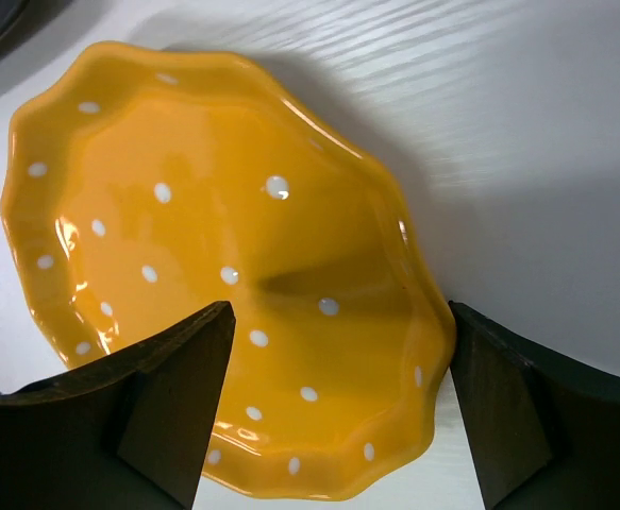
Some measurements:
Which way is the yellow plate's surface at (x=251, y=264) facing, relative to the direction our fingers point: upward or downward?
Up
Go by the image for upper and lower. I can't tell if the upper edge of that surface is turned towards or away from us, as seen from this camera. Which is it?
Towards
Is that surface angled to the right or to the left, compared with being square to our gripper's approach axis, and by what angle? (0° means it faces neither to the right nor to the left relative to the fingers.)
21 deg left
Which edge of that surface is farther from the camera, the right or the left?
Left
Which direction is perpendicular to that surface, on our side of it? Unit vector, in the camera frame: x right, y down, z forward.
x=-0.40, y=0.36, z=-0.84
